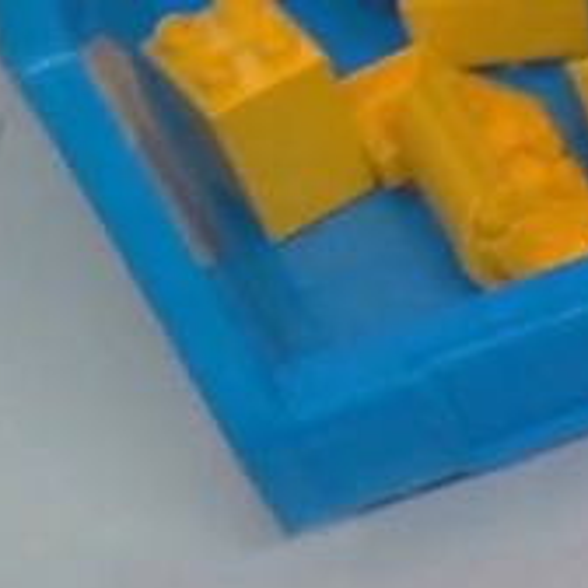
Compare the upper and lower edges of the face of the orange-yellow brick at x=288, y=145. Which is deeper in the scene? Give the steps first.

Normal (right, down, forward): x=0.40, y=0.51, z=-0.77
Result: the lower edge

